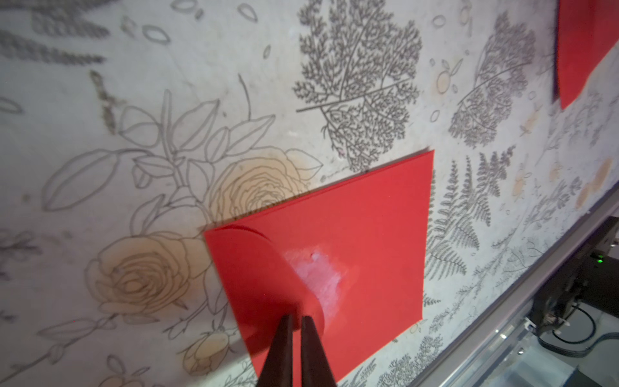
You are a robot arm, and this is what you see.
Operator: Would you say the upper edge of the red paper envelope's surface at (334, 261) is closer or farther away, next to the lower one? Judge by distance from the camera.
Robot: closer
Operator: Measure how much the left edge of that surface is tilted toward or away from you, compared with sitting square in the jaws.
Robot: 26° toward
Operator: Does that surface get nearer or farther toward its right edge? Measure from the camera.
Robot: farther
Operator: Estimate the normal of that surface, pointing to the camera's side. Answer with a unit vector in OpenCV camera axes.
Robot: [0.47, 0.24, -0.85]
